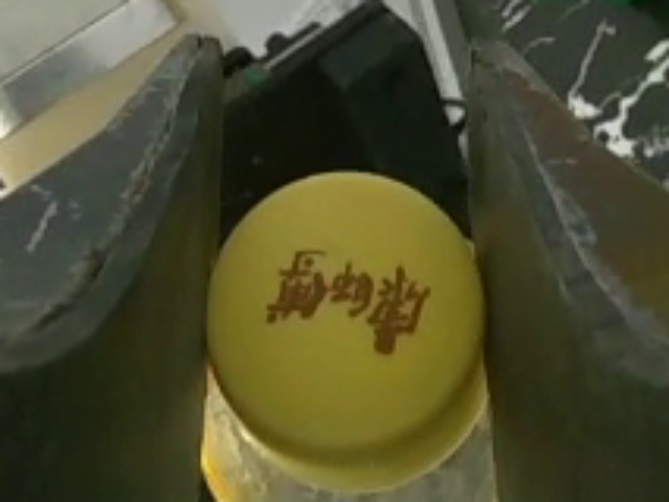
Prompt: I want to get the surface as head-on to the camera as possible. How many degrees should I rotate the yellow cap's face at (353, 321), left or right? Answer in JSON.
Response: {"turn": "right", "degrees": 4}

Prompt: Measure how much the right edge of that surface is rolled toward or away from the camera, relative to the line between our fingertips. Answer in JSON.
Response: {"direction": "toward", "degrees": 2}

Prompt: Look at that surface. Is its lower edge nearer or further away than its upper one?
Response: nearer

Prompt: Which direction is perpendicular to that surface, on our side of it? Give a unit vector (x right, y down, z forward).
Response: [-0.08, -0.28, -0.96]

